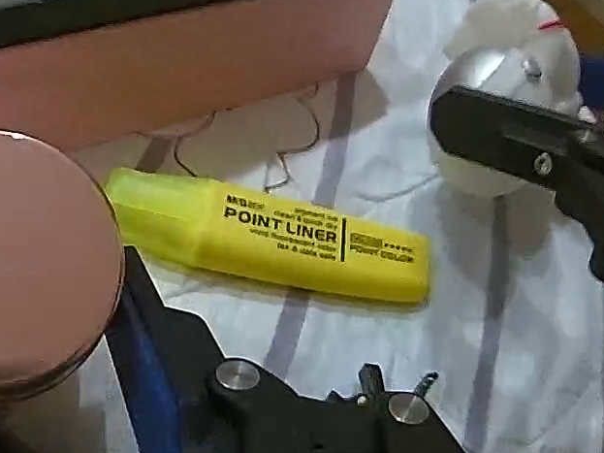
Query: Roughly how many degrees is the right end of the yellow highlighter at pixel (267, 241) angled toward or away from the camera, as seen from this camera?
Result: away from the camera by 12 degrees
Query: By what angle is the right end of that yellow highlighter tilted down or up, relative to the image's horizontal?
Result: down by 15 degrees
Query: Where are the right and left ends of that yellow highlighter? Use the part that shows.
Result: (431, 284) and (101, 194)
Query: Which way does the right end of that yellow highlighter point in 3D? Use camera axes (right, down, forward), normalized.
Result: x=0.94, y=0.26, z=0.23
